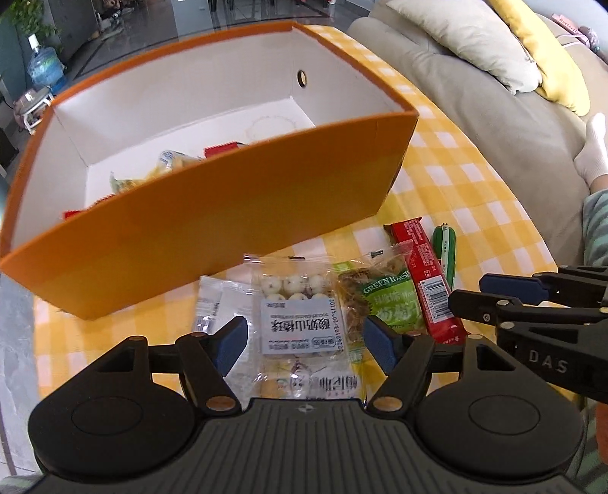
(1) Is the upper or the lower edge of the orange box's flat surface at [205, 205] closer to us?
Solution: upper
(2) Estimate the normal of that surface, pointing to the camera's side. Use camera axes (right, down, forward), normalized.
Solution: (0.41, 0.80, -0.44)
